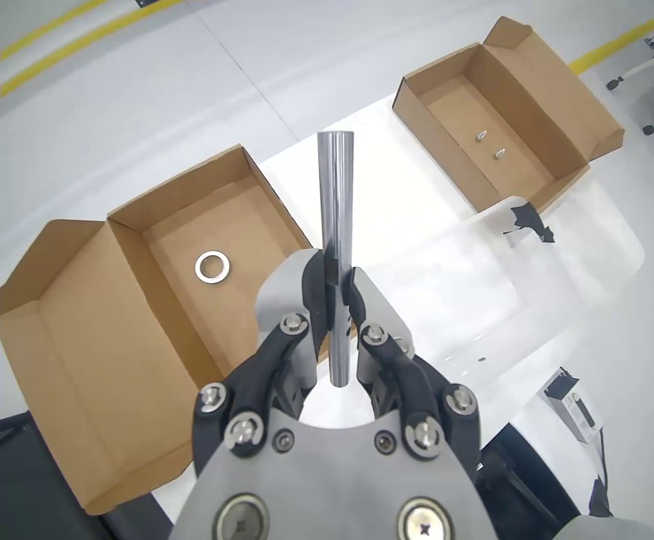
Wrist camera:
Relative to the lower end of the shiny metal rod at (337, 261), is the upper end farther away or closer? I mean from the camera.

closer

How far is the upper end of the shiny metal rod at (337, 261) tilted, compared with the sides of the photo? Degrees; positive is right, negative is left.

-1

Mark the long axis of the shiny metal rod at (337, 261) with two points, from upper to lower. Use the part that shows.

(335, 131) and (339, 387)

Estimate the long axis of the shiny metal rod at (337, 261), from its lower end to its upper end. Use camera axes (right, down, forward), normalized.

(-0.03, -0.92, -0.40)

